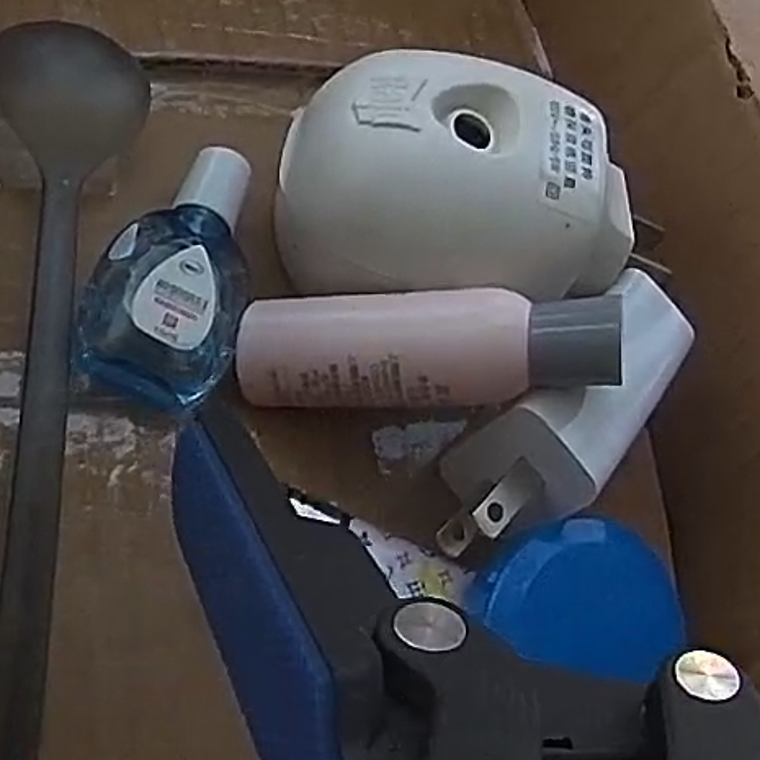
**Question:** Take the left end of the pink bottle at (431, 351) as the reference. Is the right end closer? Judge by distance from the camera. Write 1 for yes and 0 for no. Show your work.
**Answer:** Ends: right (623, 339); left (236, 358)
Axis, left to right (right, down, forward): (0.97, -0.01, -0.24)
Result: 1

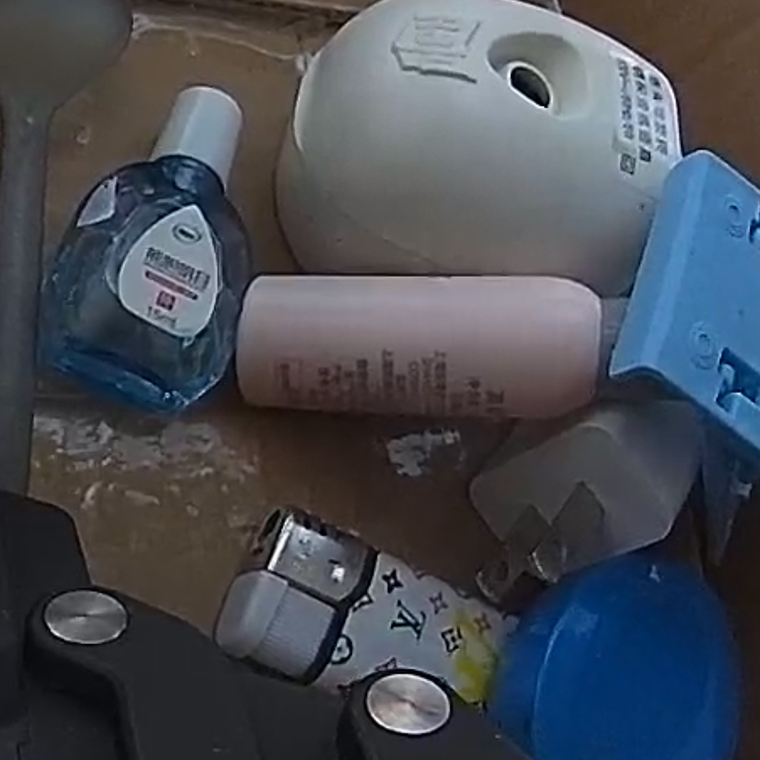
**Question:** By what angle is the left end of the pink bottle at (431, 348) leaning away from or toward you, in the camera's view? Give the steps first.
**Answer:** Ends: left (237, 337); right (622, 355)
Axis, right to left (right, down, forward): (-0.98, -0.08, 0.16)
Result: 7° away from me.

